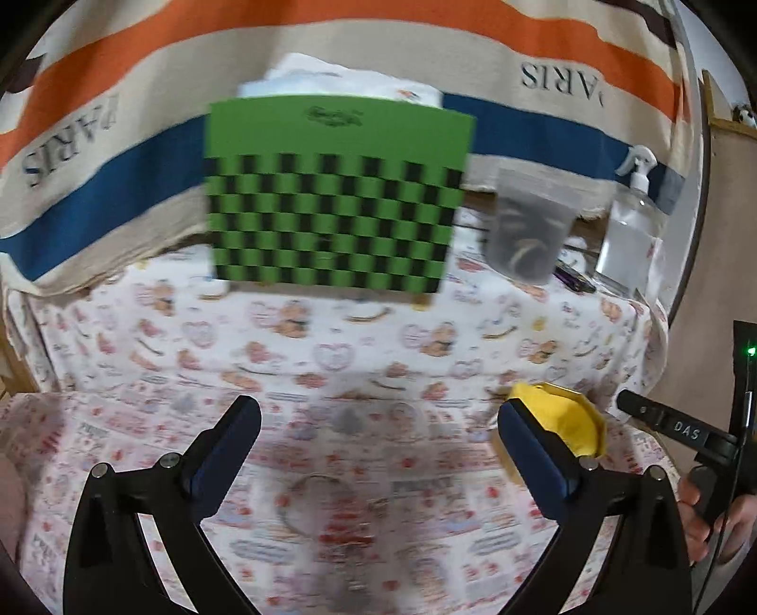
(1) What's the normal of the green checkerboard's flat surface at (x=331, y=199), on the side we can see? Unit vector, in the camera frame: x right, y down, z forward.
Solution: (0.06, 0.52, -0.85)
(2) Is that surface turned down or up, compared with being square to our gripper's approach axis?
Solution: down
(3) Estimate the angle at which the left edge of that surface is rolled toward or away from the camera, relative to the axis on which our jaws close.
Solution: 3 degrees toward the camera
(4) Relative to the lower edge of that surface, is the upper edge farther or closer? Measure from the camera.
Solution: closer
